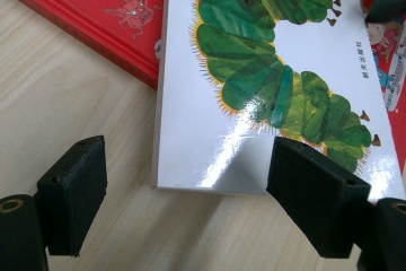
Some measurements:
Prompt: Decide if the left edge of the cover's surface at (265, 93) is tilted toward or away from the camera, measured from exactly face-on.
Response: Toward the camera.

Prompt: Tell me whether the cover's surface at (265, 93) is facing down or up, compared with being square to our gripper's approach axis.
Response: Up.

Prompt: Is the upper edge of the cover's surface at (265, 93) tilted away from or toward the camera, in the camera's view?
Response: Away from the camera.

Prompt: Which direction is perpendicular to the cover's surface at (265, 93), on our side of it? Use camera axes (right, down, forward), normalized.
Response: [0.31, -0.27, -0.91]

